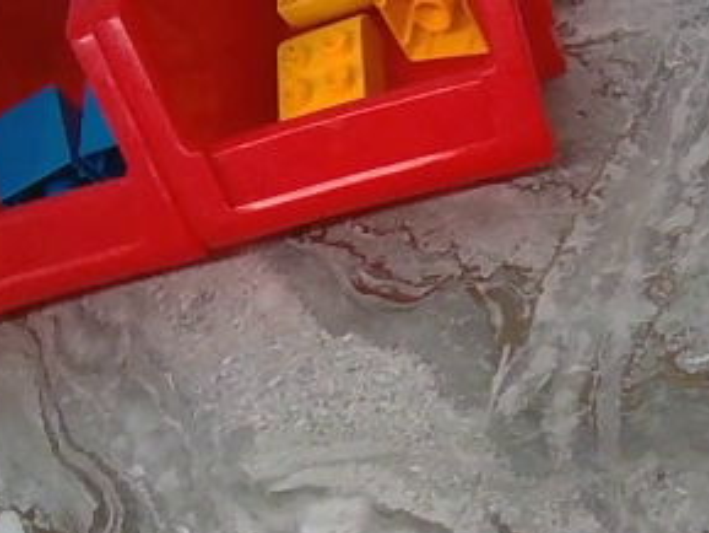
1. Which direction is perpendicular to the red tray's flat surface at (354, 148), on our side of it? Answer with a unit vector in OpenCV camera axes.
x=-0.31, y=0.37, z=-0.88
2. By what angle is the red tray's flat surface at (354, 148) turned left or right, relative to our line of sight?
Left by 19 degrees
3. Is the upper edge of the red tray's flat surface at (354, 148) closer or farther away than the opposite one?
Closer
